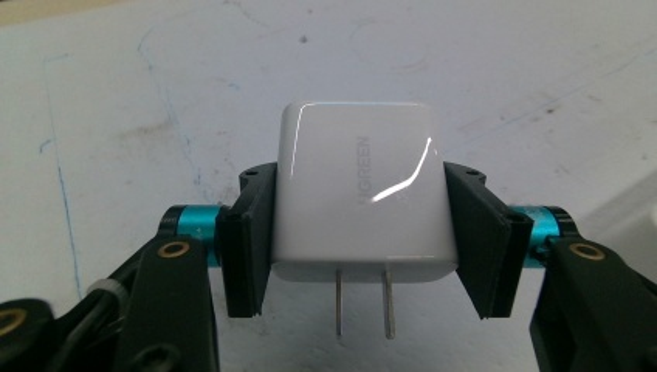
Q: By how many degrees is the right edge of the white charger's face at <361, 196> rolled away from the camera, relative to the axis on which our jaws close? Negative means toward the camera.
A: 0
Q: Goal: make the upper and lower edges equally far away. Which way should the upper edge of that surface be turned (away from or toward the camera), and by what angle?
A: Turn it toward the camera by 25 deg.
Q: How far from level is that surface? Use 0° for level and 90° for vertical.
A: 8 deg.
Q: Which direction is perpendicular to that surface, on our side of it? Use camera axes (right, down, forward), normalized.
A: x=0.00, y=-0.45, z=-0.90
